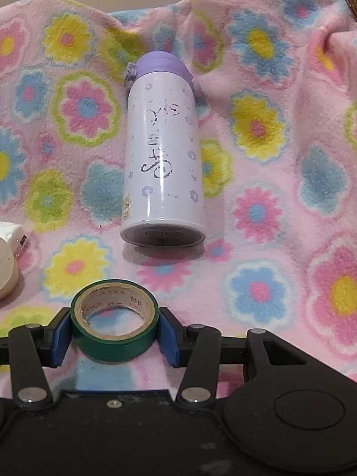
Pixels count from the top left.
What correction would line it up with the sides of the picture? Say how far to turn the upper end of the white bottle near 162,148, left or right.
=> Turn it 1 degree right
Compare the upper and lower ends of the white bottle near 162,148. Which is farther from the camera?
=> Upper
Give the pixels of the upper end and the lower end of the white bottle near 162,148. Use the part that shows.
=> 159,50 and 162,248
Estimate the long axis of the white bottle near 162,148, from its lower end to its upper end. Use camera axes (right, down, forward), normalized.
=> [0.01, -0.96, 0.29]
